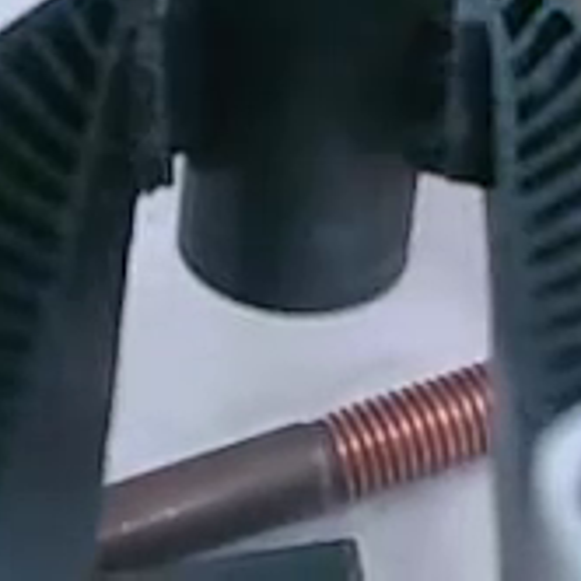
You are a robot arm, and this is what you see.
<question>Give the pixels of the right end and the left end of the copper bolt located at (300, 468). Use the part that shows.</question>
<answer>(498, 405) and (93, 534)</answer>
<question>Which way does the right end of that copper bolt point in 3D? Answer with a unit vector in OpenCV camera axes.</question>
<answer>[0.96, -0.25, 0.14]</answer>
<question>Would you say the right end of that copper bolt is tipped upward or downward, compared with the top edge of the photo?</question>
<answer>upward</answer>
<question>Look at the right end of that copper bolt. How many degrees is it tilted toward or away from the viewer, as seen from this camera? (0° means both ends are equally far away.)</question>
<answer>away from the viewer by 7°</answer>
